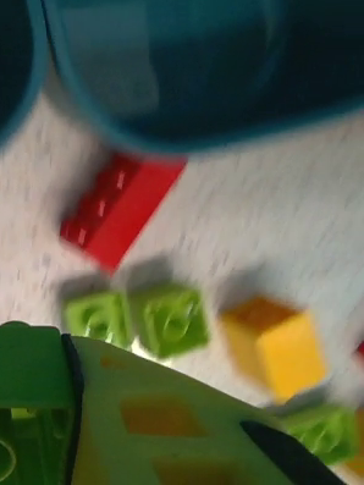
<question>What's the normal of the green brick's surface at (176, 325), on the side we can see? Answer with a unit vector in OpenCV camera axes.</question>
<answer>(0.49, 0.16, -0.86)</answer>
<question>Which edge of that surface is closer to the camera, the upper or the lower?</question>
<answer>Upper.</answer>
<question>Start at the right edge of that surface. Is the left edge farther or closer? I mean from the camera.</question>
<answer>Closer.</answer>
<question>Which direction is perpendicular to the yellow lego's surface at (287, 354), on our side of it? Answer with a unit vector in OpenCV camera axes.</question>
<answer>(0.53, 0.18, -0.83)</answer>
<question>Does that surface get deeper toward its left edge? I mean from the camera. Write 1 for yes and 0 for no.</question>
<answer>0</answer>
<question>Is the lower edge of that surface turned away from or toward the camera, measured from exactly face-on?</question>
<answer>Away.</answer>
